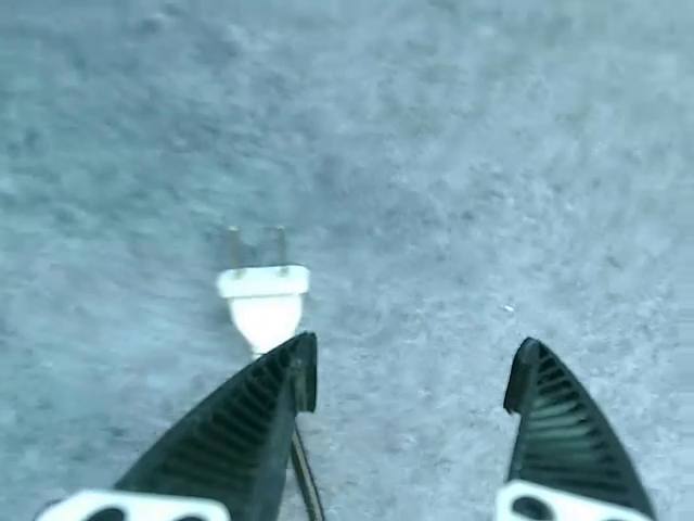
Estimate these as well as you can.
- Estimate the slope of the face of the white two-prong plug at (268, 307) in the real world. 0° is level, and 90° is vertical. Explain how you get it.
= Normal (right, down, forward): [0.12, 0.23, -0.97]
Up: [0.10, 0.28, -0.96]
Result: 3 deg
